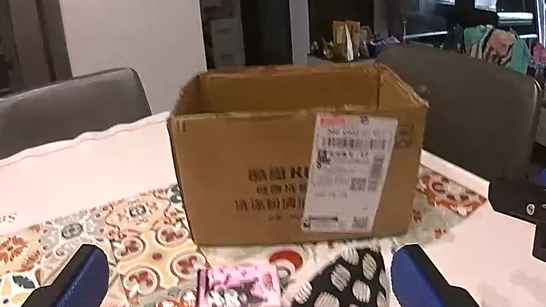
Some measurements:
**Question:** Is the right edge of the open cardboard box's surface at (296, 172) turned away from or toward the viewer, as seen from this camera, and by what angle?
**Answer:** Away from the viewer by 5°

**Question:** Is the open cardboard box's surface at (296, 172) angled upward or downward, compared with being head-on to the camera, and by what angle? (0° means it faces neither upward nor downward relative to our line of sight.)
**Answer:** Downward by 32°

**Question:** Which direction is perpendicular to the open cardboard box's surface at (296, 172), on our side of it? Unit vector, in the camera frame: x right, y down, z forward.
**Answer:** [0.02, 0.48, -0.88]

